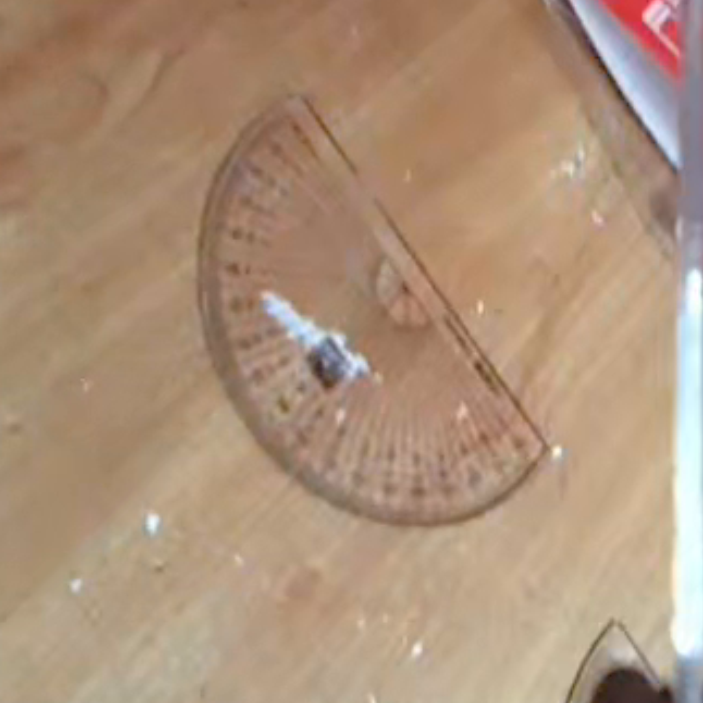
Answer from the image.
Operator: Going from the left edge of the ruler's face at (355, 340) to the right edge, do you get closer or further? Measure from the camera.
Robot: Further
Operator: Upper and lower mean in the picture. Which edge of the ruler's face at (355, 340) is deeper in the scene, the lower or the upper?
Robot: The upper edge
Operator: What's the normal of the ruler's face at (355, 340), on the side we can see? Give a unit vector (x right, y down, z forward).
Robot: (0.49, -0.29, -0.82)
